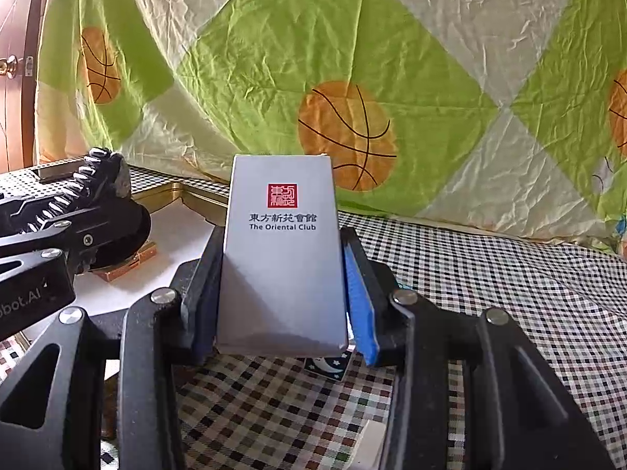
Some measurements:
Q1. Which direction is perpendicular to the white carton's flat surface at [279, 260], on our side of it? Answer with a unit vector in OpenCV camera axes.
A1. (0.09, -0.39, -0.91)

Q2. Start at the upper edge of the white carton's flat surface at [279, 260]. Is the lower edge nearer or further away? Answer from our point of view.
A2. nearer

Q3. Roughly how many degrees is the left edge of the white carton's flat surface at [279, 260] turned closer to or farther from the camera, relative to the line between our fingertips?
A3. 0 degrees

